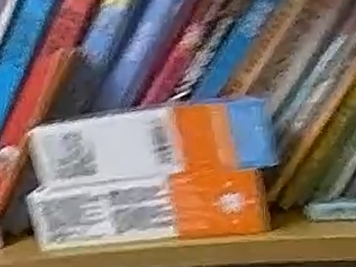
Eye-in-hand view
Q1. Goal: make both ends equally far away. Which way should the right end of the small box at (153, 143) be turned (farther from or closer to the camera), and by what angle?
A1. turn it 8° farther from the camera

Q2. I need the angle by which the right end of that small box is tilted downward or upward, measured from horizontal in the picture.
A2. 7° up

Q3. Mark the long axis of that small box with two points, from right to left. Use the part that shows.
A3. (274, 131) and (32, 161)

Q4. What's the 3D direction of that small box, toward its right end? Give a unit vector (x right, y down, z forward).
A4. (0.98, -0.17, -0.10)

